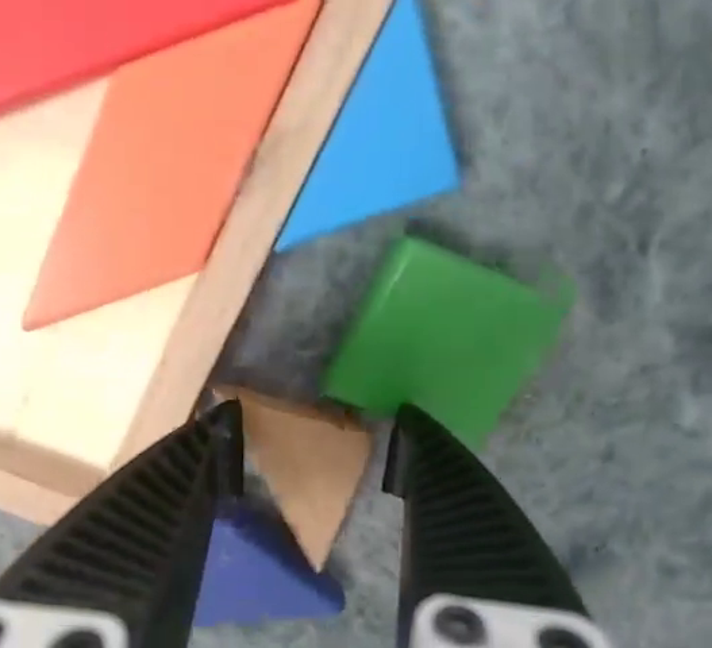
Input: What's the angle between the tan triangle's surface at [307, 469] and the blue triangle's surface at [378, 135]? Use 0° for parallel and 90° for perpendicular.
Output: 3°
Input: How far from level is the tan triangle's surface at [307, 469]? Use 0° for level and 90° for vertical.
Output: 5°
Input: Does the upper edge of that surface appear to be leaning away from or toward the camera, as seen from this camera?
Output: toward
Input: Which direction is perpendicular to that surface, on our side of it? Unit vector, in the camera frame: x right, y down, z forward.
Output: x=0.08, y=0.30, z=-0.95
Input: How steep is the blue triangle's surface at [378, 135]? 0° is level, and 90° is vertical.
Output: 3°
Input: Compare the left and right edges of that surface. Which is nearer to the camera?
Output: left
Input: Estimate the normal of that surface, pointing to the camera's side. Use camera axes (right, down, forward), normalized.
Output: x=0.12, y=0.30, z=-0.95
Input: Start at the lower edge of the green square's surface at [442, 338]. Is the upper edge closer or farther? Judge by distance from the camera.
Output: closer
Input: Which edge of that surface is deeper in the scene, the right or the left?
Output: right
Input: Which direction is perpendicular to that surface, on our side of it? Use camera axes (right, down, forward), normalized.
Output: x=0.13, y=0.30, z=-0.94
